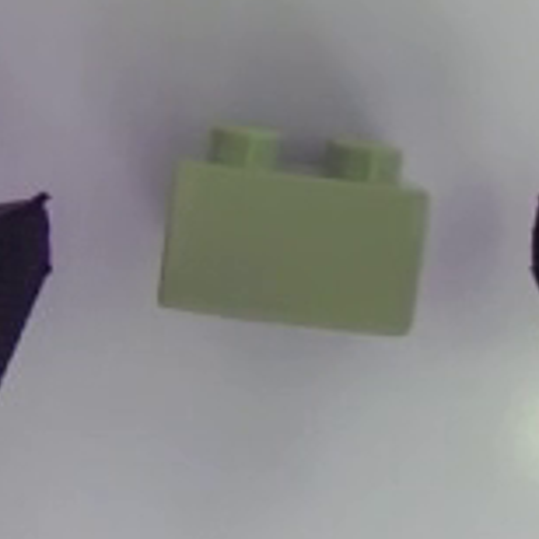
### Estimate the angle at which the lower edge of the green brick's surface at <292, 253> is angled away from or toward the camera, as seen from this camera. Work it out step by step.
Normal (right, down, forward): x=-0.05, y=0.18, z=-0.98
Result: Away from the camera by 9°.

